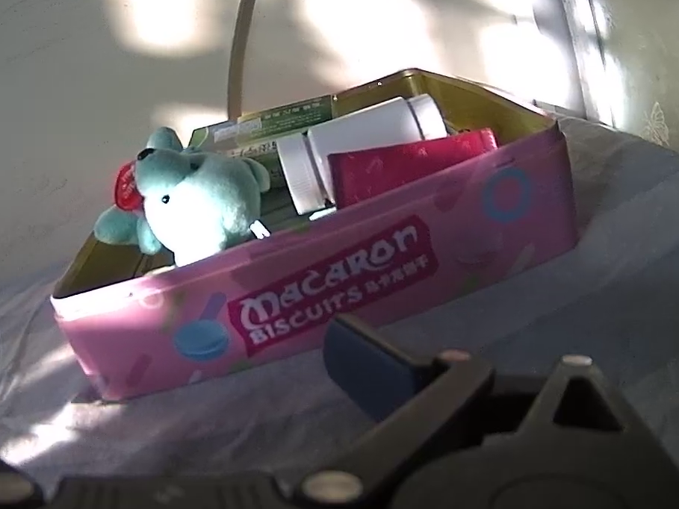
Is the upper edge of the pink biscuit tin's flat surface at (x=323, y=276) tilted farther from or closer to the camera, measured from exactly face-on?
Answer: closer to the camera
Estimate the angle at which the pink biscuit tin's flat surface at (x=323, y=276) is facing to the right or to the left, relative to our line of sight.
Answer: 8° to the right
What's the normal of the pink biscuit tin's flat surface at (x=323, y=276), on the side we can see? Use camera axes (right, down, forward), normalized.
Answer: [0.15, 0.42, -0.90]
